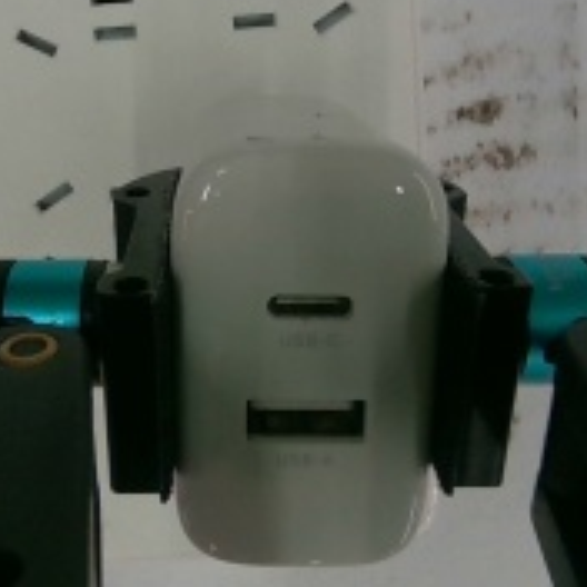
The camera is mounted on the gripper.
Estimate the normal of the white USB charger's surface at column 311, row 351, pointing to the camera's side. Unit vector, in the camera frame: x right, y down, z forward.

x=0.10, y=0.34, z=-0.94

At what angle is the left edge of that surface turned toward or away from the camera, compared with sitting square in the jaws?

Away by 1°.

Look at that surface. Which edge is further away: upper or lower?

Lower.

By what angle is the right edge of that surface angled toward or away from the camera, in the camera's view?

Away by 8°.

